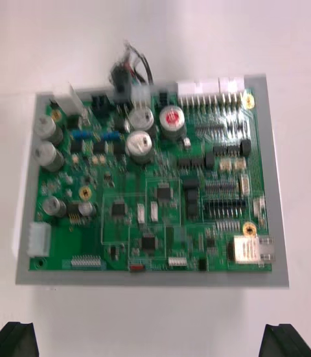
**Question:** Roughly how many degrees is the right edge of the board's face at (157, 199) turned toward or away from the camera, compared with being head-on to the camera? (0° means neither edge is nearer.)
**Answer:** toward by 7 degrees

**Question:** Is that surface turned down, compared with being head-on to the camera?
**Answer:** no

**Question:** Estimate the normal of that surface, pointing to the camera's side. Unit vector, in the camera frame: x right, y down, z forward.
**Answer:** x=-0.12, y=-0.31, z=-0.94

